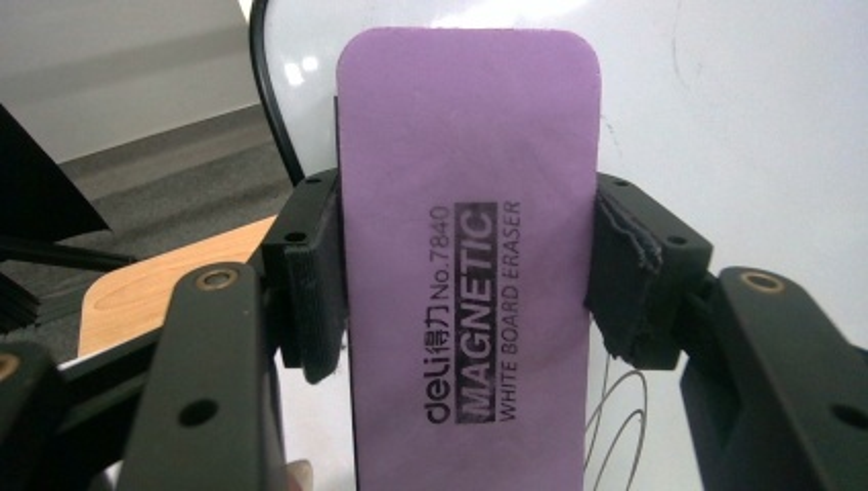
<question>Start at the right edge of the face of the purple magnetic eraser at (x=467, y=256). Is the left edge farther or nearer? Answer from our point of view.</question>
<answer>Nearer.</answer>
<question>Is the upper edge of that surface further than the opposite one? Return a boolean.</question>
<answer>False</answer>
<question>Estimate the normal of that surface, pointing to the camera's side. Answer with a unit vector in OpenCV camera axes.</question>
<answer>x=0.09, y=0.13, z=-0.99</answer>
